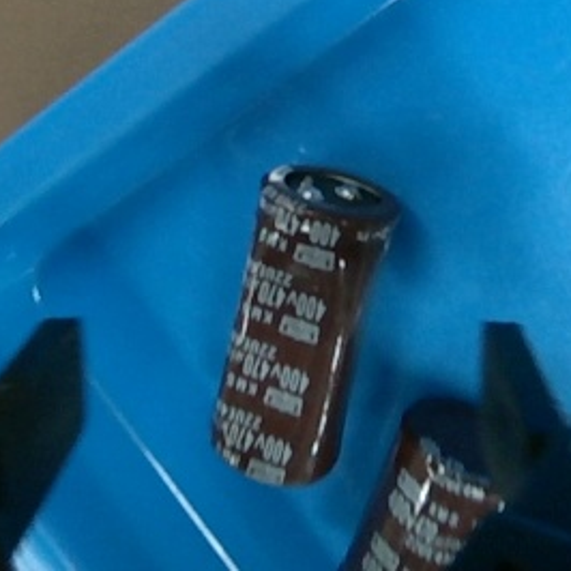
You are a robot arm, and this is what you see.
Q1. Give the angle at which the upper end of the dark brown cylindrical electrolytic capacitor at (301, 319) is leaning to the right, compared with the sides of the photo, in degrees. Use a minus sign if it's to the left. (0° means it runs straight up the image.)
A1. 14

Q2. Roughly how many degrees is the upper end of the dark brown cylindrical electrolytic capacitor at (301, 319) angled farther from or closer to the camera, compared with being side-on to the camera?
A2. 29° closer

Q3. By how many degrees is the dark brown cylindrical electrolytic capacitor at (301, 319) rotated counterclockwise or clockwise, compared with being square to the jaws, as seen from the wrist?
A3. 15° CW

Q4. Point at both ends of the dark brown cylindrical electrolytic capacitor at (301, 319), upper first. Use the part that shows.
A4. (339, 172) and (260, 480)

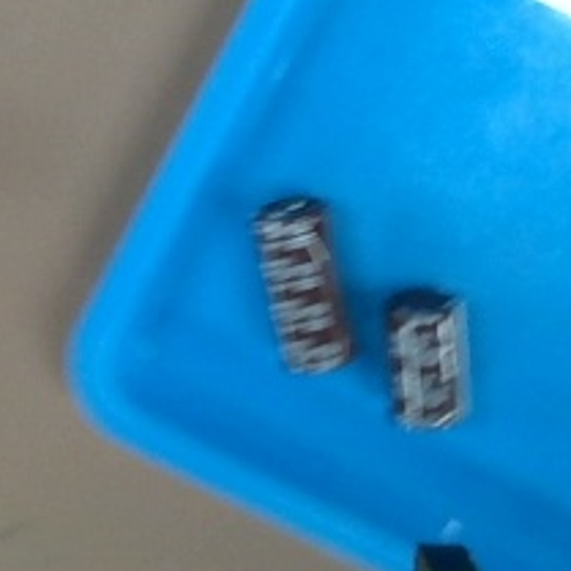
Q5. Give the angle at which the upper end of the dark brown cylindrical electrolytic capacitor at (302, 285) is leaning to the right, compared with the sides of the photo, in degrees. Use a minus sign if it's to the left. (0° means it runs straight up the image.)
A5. -12

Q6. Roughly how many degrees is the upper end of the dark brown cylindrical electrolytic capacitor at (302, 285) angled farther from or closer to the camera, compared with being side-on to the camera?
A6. 19° closer

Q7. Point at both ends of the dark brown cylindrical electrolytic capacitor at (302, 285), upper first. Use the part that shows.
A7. (284, 199) and (320, 372)

